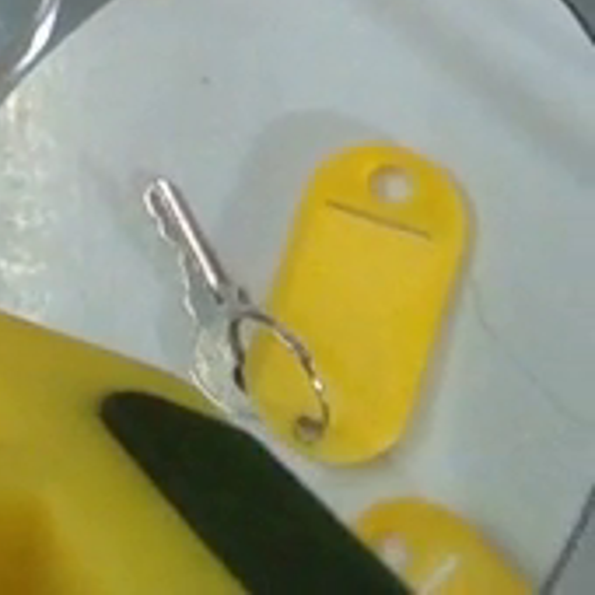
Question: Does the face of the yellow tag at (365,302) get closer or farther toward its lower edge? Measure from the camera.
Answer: closer

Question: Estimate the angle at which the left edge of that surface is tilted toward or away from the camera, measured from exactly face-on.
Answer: away from the camera by 18°

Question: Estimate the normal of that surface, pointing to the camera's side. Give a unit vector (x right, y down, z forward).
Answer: x=-0.33, y=-0.28, z=-0.90

